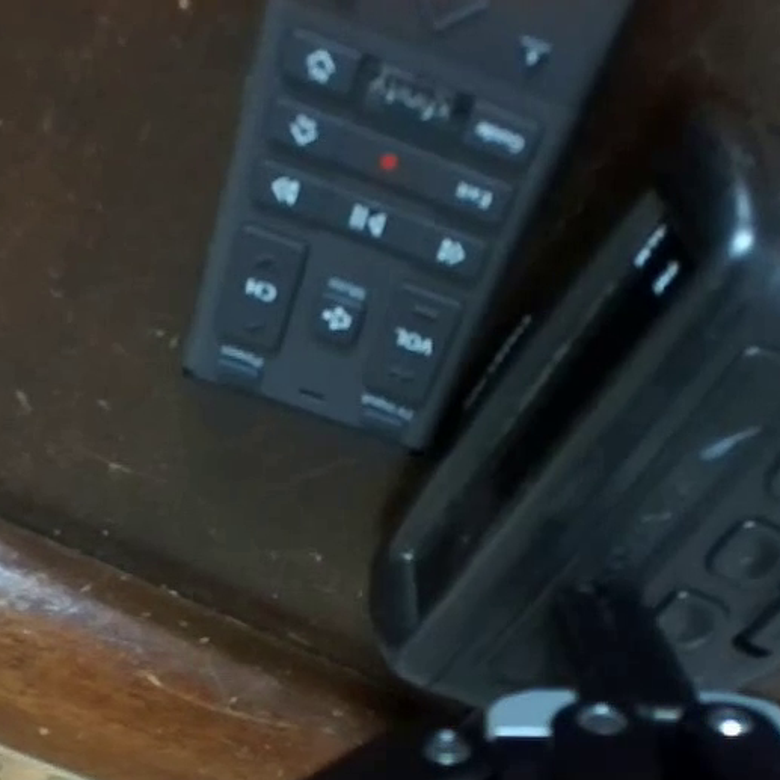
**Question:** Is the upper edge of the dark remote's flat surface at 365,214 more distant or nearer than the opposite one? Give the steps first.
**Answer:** Normal (right, down, forward): x=-0.12, y=0.53, z=-0.84
Result: nearer

